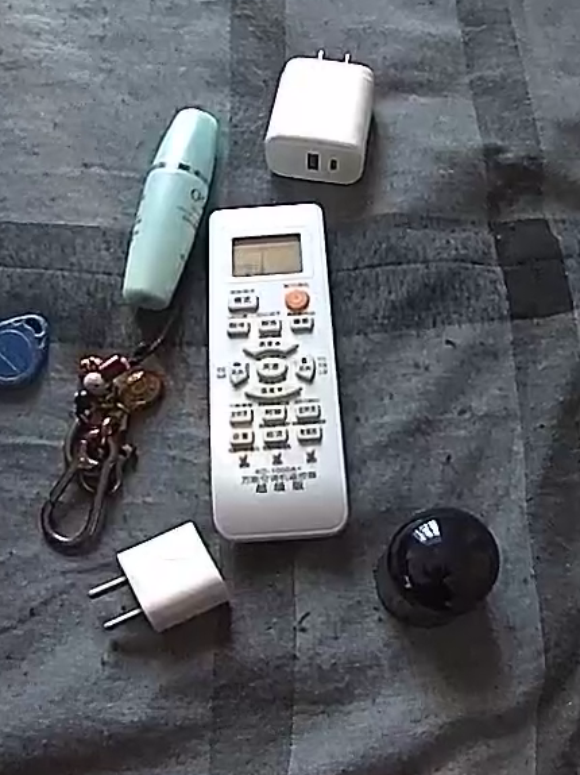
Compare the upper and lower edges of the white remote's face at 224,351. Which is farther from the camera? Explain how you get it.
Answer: Normal (right, down, forward): [-0.05, -0.38, -0.92]
Result: upper
